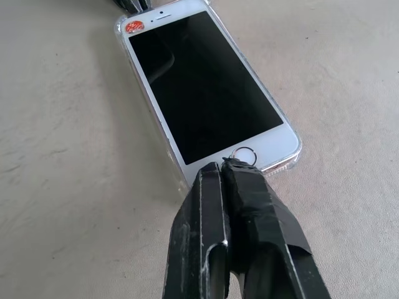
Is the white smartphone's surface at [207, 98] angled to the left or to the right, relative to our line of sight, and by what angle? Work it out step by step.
Normal (right, down, forward): (-0.03, -0.41, -0.91)
Result: 0 degrees
